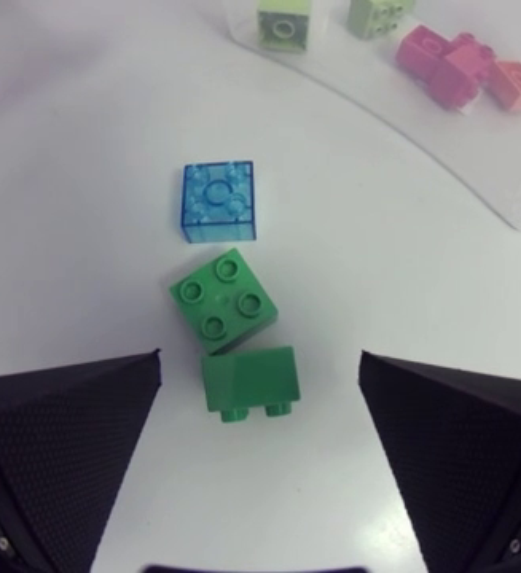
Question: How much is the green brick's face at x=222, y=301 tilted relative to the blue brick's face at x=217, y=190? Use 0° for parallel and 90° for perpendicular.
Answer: 2 degrees

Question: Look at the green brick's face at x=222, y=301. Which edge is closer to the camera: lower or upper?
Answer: the lower edge

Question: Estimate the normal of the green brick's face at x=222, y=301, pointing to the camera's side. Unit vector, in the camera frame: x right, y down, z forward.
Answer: x=-0.04, y=-0.25, z=-0.97

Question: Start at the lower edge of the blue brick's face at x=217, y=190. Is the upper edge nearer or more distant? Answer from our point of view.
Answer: more distant

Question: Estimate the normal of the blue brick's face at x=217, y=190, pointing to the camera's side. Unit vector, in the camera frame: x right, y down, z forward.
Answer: x=-0.03, y=-0.23, z=-0.97

